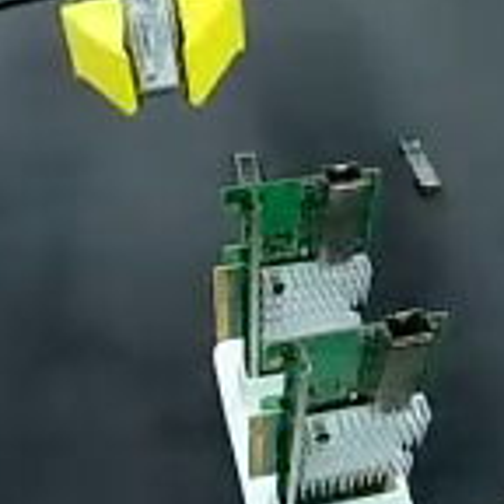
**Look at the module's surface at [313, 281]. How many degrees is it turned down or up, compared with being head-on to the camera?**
45° down

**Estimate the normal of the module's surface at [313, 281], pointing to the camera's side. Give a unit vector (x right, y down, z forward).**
x=0.04, y=0.67, z=-0.74

